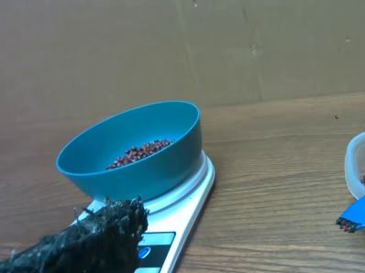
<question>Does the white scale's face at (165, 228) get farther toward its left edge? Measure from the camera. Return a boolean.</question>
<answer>True</answer>
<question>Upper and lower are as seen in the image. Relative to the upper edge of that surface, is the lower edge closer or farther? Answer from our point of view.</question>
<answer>Closer</answer>
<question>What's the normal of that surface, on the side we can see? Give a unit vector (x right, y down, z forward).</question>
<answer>(-0.27, -0.81, -0.51)</answer>
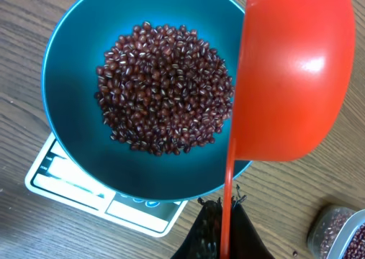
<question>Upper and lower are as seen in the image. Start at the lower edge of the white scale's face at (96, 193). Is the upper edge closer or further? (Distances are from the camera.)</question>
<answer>Closer</answer>
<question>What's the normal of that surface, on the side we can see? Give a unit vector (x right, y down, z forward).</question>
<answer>(0.08, 0.14, -0.99)</answer>
